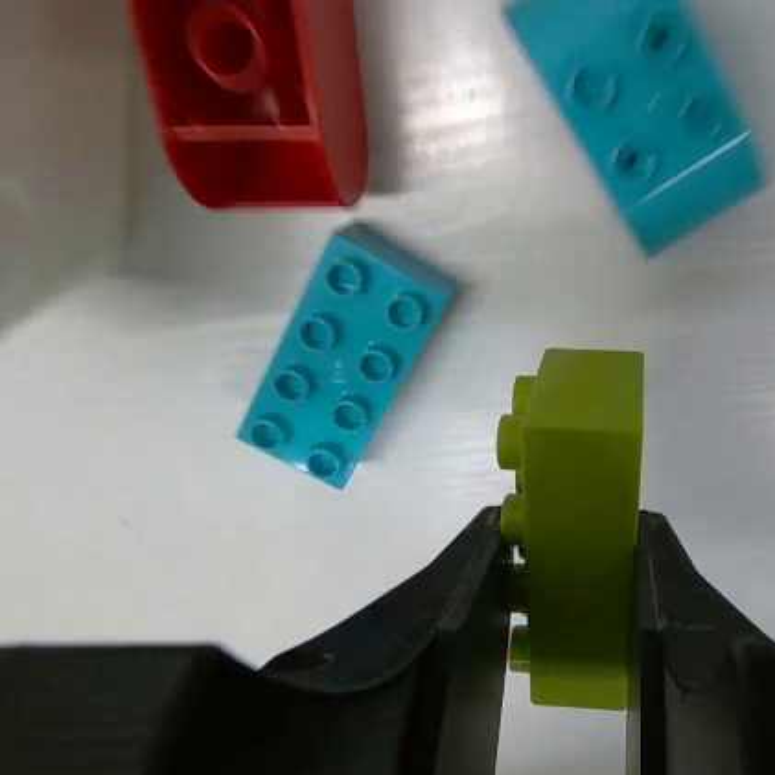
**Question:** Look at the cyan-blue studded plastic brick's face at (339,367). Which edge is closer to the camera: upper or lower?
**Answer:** the upper edge

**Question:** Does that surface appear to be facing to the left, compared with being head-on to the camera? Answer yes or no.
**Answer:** yes

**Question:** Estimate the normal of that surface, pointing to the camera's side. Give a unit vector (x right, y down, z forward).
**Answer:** (-0.19, 0.33, -0.92)

